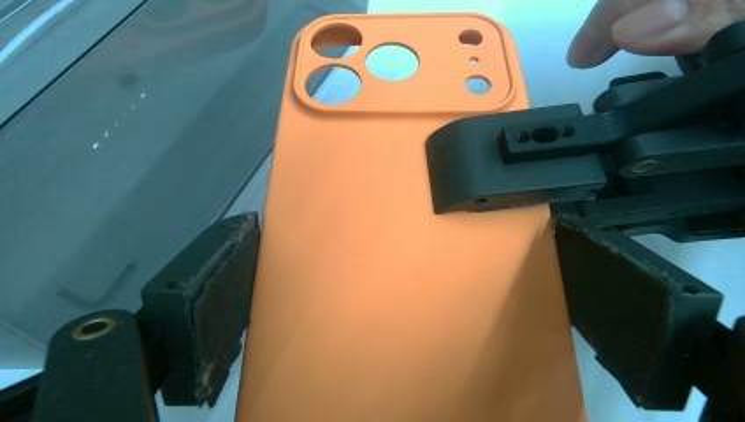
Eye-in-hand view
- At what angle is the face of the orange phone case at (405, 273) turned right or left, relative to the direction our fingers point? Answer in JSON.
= {"direction": "left", "degrees": 4}
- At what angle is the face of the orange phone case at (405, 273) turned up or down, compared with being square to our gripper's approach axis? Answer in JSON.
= {"direction": "up", "degrees": 35}
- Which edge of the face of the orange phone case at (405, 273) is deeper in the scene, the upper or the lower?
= the upper edge
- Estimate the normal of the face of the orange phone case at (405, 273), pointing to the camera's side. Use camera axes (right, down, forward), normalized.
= x=-0.06, y=-0.31, z=-0.95
